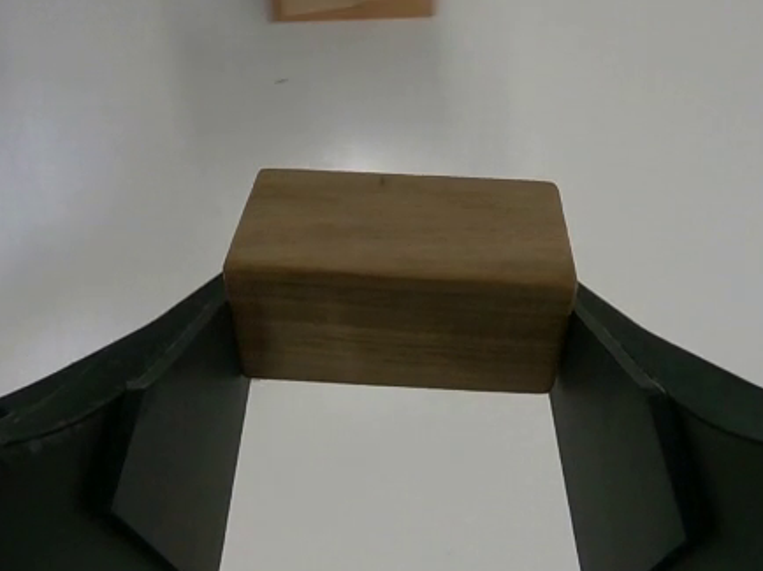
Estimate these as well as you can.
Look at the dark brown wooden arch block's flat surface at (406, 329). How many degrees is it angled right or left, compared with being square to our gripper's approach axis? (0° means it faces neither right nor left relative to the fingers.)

2° left.

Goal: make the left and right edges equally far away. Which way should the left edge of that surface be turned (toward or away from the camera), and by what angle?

Turn it 2° toward the camera.

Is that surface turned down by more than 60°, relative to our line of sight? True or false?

False.

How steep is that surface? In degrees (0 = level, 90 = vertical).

22°.

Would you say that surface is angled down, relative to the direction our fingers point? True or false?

False.

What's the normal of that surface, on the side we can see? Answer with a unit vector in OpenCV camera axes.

x=-0.05, y=0.66, z=-0.75

